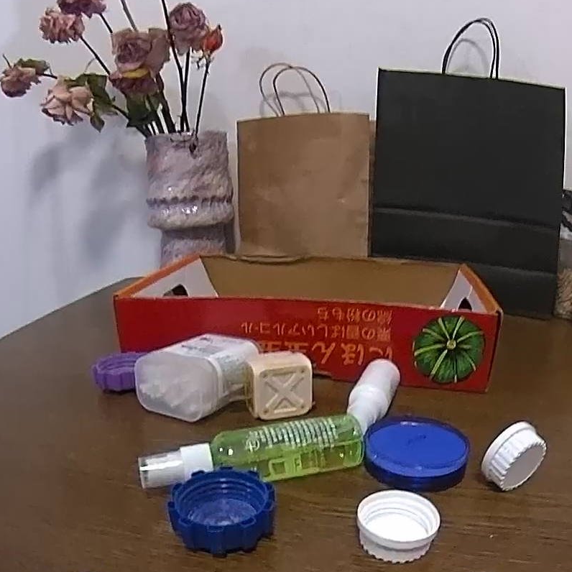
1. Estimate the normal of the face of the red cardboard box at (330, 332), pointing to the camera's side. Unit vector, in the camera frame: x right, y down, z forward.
x=-0.17, y=0.25, z=-0.95
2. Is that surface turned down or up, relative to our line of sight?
Down
